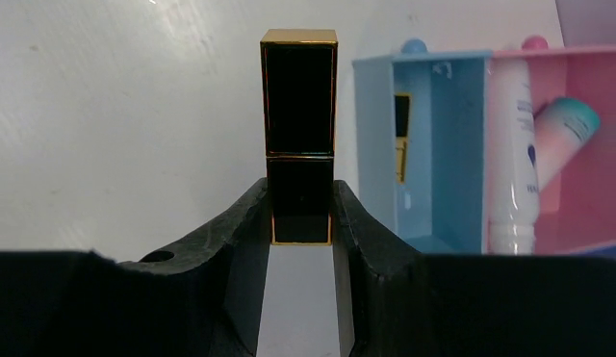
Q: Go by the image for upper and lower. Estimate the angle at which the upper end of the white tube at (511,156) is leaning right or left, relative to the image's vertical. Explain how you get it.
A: Ends: upper (509,59); lower (512,255)
Result: Left by 1°
